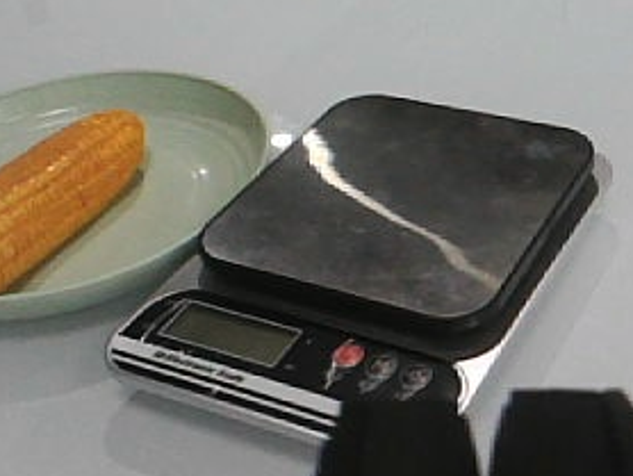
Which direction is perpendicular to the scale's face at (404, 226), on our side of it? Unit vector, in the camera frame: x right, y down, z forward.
[-0.15, -0.79, -0.59]
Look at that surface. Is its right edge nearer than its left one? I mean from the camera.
Yes.
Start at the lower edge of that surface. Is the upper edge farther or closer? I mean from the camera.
Farther.
